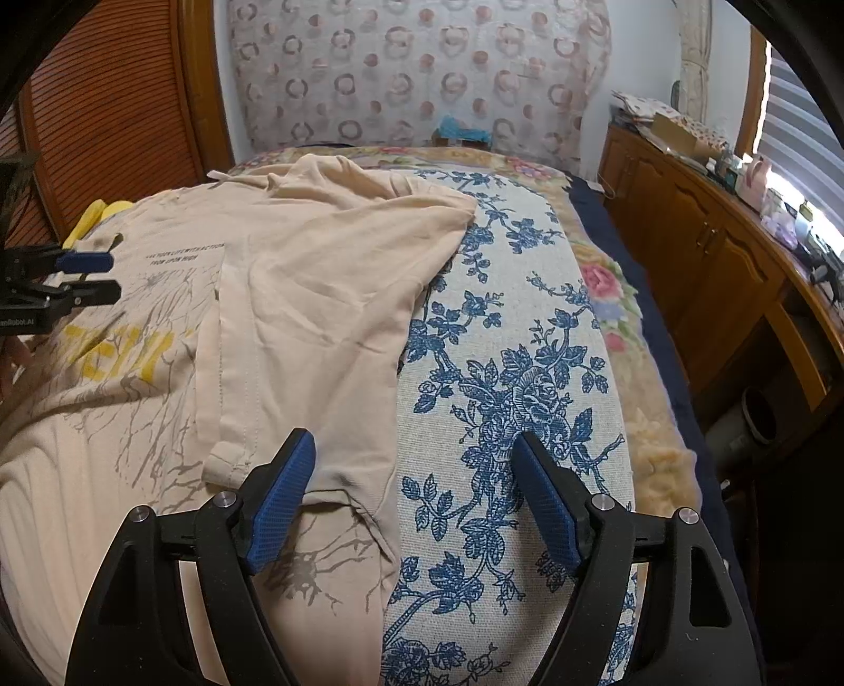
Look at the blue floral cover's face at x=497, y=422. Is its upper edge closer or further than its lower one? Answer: further
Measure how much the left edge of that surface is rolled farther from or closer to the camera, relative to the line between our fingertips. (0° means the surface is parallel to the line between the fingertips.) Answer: farther by 1°
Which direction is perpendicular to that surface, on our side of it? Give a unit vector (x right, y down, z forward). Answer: (0.01, -0.65, -0.76)
